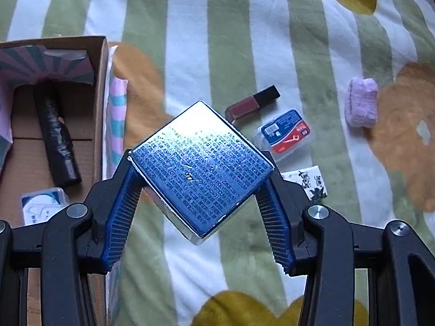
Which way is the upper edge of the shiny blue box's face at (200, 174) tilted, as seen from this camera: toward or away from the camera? away
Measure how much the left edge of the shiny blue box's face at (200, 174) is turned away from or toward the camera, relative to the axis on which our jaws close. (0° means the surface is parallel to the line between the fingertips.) away by 2°
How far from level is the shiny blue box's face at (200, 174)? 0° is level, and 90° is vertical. 11°
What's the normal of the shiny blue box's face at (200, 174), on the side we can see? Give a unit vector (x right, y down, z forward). [0.04, -0.30, -0.95]
